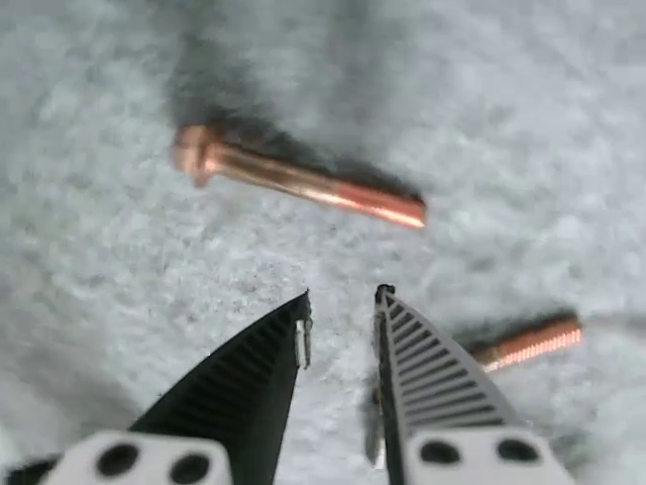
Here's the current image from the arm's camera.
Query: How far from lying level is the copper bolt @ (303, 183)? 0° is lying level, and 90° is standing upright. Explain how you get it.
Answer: Ends: right (426, 218); left (175, 147)
Axis, left to right (right, down, forward): x=0.96, y=0.27, z=0.04
Up: x=-0.12, y=0.51, z=-0.85
Result: 1 degree
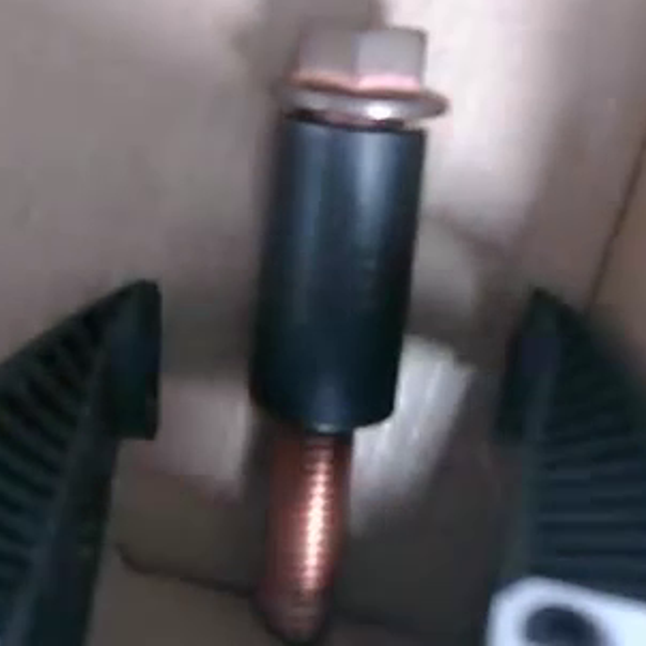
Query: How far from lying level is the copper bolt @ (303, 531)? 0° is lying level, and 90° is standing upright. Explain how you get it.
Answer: Ends: lower (287, 641); upper (319, 429)
Axis, upper to lower (right, down, forward): x=-0.16, y=0.96, z=0.22
Up: x=0.17, y=0.13, z=-0.98
Result: 7 degrees
